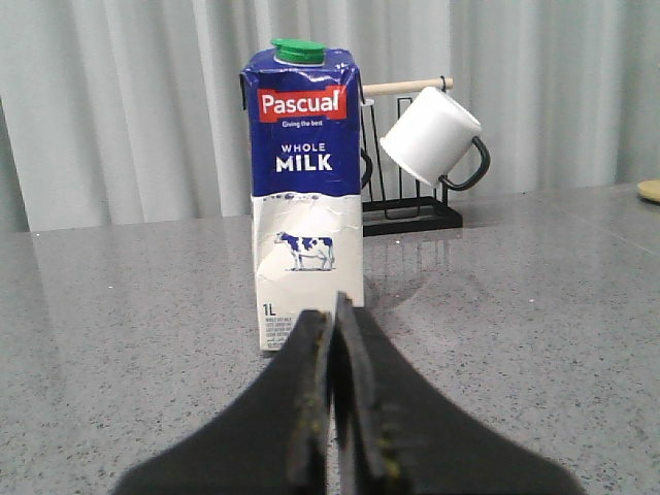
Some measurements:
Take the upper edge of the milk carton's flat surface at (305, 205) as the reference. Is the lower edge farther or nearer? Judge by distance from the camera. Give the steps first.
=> Normal (right, down, forward): x=-0.08, y=0.22, z=-0.97
Result: farther
